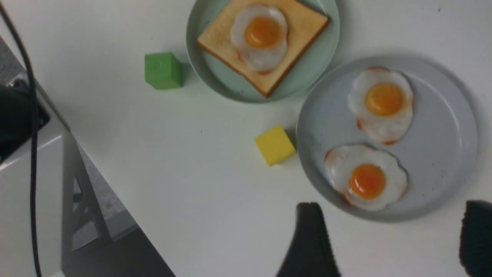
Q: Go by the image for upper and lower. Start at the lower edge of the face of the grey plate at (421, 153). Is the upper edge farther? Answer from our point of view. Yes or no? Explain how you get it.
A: Normal (right, down, forward): (-0.14, -0.19, -0.97)
Result: yes
